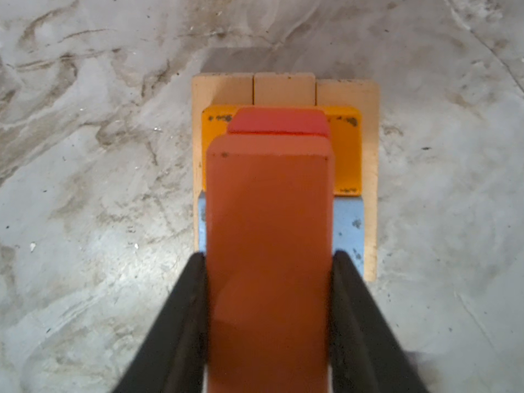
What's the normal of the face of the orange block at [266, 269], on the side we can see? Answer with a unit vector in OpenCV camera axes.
x=-0.06, y=0.34, z=-0.94

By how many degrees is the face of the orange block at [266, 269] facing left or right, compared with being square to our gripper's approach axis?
left by 3°

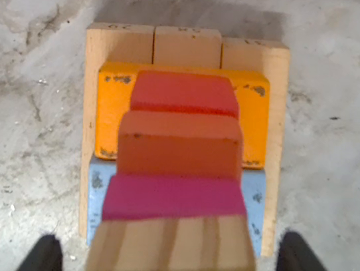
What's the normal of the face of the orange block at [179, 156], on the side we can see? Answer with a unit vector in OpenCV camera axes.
x=0.01, y=0.10, z=-0.99

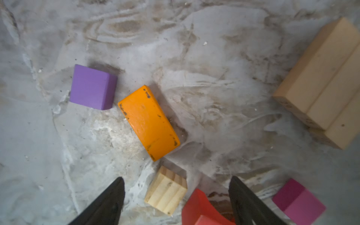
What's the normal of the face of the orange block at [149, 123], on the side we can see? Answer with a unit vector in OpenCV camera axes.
x=0.02, y=0.12, z=-0.99

